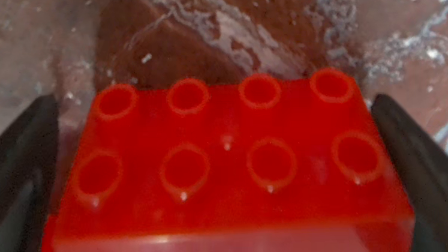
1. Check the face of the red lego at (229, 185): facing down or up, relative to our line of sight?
up
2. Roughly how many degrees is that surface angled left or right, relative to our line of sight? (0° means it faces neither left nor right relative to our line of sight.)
left by 2 degrees
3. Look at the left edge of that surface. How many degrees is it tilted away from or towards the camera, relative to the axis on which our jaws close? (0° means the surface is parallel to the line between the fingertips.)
away from the camera by 4 degrees
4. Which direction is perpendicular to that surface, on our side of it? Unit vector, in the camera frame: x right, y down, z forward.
[-0.04, -0.56, -0.83]
